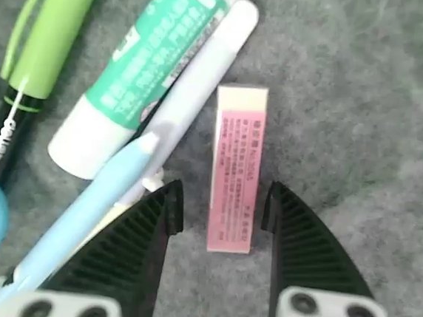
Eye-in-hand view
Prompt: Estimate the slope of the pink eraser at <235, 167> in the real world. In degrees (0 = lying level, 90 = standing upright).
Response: 1 degree

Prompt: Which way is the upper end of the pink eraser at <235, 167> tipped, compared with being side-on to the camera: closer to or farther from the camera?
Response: Closer to the camera

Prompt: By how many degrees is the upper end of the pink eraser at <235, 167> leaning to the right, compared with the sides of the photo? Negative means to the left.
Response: 6

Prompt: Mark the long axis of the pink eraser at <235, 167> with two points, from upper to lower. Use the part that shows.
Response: <244, 86> and <226, 252>

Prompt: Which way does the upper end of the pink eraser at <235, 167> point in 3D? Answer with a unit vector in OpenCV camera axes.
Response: (0.08, -0.95, -0.32)

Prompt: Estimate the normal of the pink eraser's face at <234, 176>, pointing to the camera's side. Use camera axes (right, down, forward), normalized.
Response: (0.04, 0.31, -0.95)

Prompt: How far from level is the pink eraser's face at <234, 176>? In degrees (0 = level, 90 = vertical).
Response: 1 degree

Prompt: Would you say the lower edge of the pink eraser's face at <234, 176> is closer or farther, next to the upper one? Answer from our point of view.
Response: Farther

